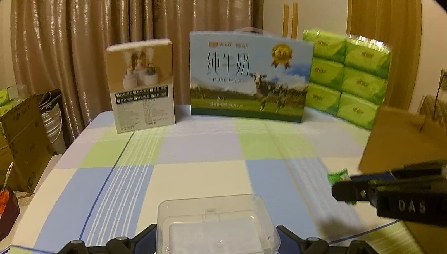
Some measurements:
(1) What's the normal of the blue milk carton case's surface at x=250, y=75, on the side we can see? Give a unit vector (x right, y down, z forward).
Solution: (-0.06, 0.40, -0.92)
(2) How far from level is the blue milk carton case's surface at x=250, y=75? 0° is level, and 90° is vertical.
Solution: 88 degrees.
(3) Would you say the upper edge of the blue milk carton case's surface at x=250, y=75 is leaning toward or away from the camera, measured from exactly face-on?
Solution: Toward the camera.
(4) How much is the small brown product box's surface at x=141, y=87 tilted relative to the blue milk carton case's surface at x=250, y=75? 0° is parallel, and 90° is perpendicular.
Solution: 23 degrees.
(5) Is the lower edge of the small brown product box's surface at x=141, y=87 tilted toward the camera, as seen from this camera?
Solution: No.
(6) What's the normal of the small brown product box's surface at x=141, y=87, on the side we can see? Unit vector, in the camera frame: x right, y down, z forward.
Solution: (0.34, 0.40, -0.85)
